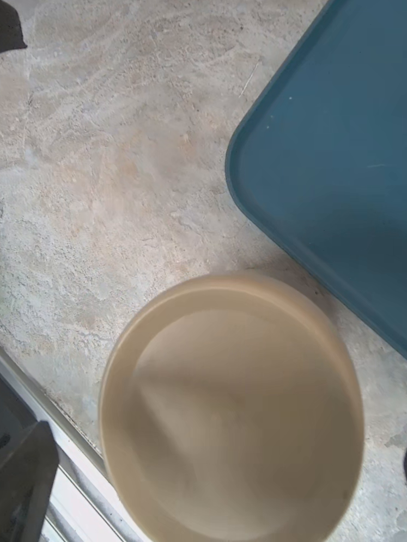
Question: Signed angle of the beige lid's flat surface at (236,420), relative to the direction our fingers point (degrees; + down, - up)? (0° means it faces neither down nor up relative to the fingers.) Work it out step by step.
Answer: Normal (right, down, forward): (-0.29, 0.06, -0.96)
Fingers: (0.07, -0.53, 0.85)
Result: -28

